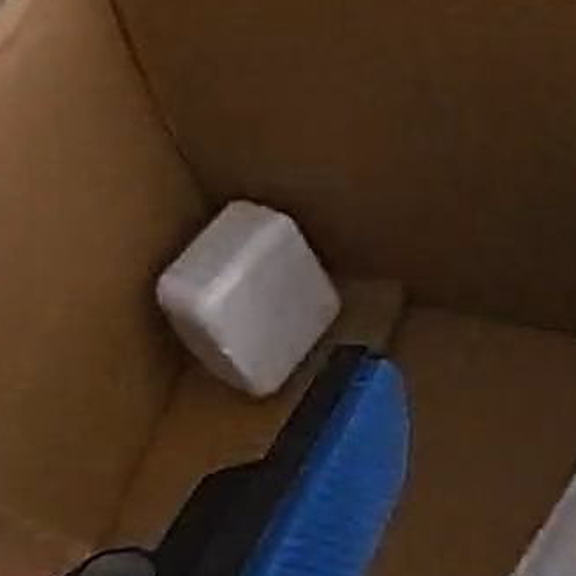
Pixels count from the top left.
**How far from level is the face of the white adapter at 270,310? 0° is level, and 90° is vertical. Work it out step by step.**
Normal (right, down, forward): [0.56, 0.36, -0.75]
Up: [-0.31, -0.52, -0.79]
Result: 77 degrees.

